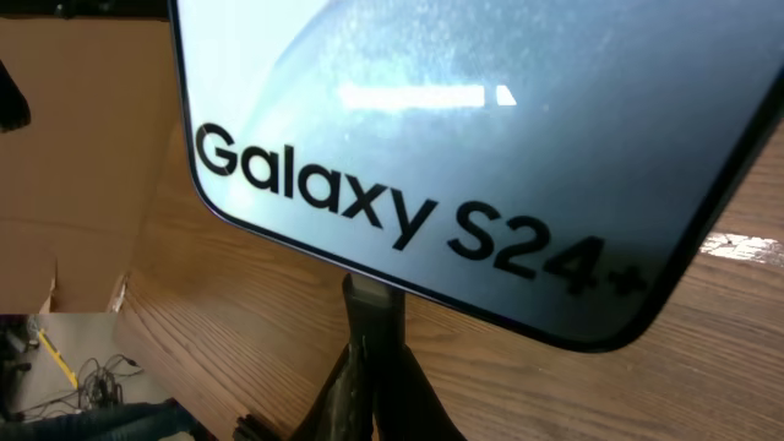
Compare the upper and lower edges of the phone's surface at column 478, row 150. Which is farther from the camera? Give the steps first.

Normal (right, down, forward): (-0.40, 0.42, -0.82)
Result: The lower edge.

